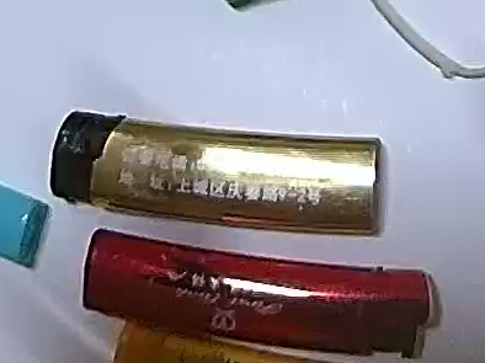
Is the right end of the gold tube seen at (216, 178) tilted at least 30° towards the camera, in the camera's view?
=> no
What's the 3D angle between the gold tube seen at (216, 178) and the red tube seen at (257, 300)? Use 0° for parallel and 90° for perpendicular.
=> 2°
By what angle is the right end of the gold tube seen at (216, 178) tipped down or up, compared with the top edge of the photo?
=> down by 7°
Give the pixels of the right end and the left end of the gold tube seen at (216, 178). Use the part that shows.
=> (380, 191) and (53, 151)
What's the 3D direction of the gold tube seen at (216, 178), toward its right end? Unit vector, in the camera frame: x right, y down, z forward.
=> [0.98, 0.11, -0.19]
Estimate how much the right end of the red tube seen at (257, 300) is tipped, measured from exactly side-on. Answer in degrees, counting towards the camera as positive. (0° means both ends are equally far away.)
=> 9
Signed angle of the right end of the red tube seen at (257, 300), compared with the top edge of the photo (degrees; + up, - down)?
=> -8
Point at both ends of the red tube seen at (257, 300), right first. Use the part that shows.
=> (432, 317) and (85, 265)
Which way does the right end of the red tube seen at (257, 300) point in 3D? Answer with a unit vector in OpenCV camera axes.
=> [0.97, 0.14, -0.20]
